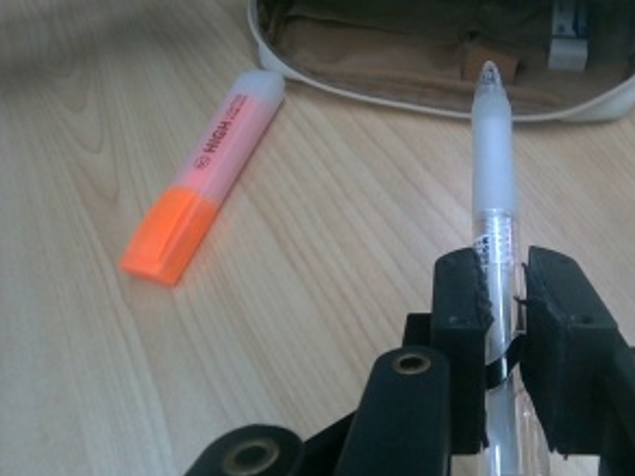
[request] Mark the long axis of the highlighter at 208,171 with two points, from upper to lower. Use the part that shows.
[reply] 270,68 and 144,278
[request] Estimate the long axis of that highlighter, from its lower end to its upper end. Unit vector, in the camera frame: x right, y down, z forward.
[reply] x=0.37, y=-0.85, z=0.37
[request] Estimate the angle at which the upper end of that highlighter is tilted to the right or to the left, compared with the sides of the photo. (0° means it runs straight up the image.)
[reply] to the right by 31 degrees
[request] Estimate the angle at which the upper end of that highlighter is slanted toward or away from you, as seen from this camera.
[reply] away from me by 25 degrees
